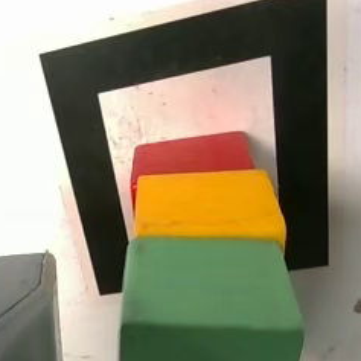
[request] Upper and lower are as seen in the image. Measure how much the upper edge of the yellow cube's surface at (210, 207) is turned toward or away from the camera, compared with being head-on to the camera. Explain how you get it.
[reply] Normal (right, down, forward): (-0.01, -0.91, -0.42)
Result: away from the camera by 63 degrees
